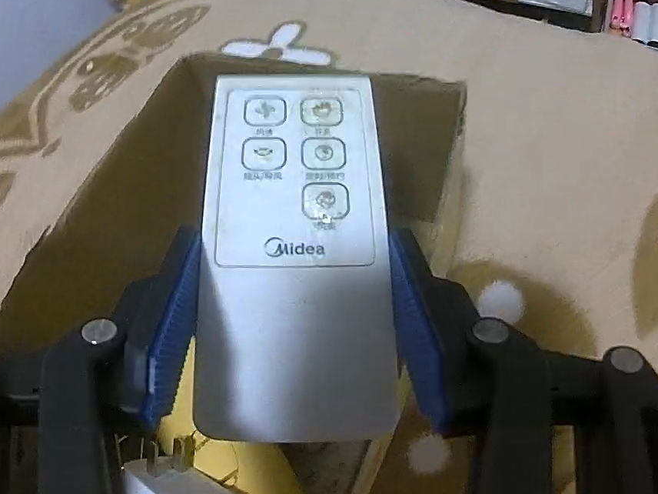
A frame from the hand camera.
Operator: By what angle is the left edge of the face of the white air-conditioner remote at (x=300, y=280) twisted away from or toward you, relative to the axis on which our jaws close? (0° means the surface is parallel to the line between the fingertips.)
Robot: 2° away.
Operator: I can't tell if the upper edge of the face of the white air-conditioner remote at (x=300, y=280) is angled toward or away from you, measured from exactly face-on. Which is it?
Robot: Away.
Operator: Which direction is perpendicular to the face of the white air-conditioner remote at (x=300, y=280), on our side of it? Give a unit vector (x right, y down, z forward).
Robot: [0.03, -0.28, -0.96]
